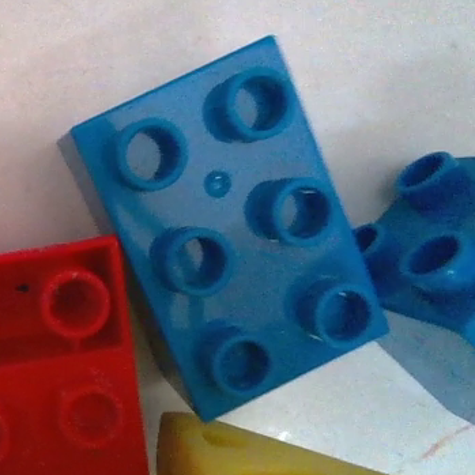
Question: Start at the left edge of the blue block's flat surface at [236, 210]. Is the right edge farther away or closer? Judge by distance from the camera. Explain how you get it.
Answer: Normal (right, down, forward): (0.39, 0.09, -0.92)
Result: Farther away

